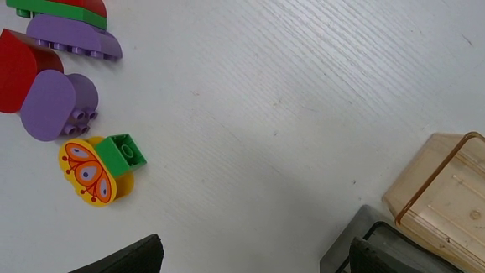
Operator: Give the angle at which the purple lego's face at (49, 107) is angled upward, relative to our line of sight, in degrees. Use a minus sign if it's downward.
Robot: -4
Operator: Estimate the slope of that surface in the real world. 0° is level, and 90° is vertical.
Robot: 1°
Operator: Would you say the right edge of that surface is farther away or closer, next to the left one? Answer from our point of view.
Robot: closer
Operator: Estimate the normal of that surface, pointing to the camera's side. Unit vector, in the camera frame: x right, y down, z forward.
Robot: (-0.17, 0.08, -0.98)
